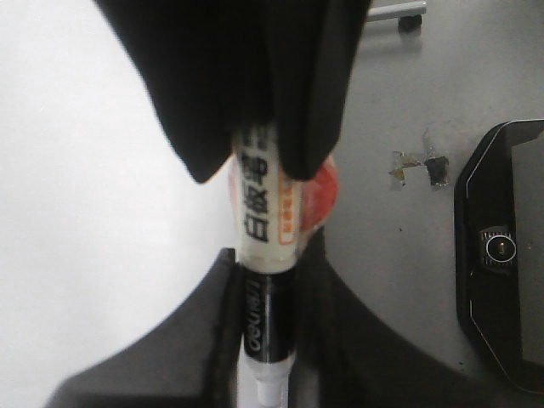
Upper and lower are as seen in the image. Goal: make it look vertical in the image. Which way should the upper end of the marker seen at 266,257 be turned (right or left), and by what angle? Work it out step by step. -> Ends: upper 263,125; lower 270,407
Result: Turn it right by 1 degree.
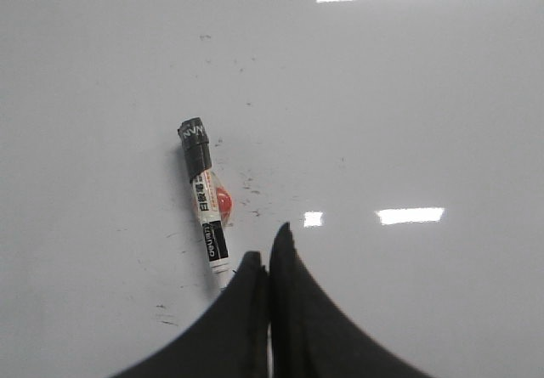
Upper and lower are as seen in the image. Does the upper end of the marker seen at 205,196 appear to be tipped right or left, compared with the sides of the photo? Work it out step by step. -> Ends: upper 188,118; lower 221,274
Result: Left.
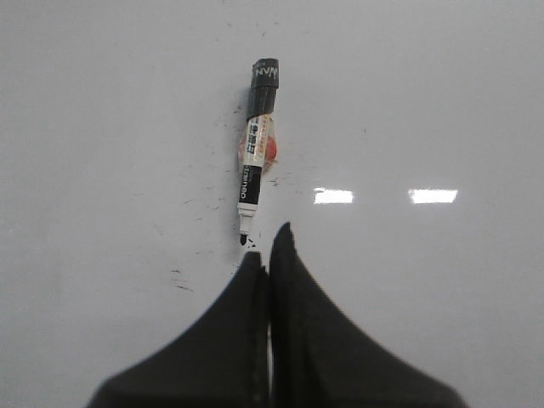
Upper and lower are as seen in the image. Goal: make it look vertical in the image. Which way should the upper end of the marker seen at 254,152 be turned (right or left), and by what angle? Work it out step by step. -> Ends: upper 267,57; lower 241,244
Result: Turn it left by 8 degrees.
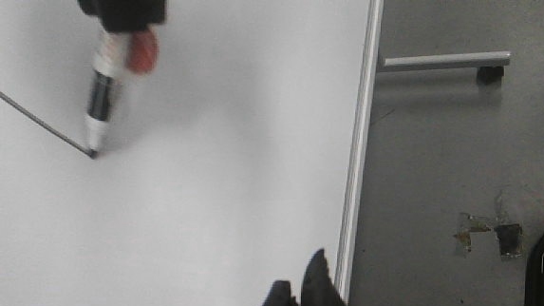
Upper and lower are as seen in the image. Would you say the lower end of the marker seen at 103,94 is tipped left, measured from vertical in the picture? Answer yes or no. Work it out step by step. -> Ends: lower 91,157; upper 116,29
Result: Yes.
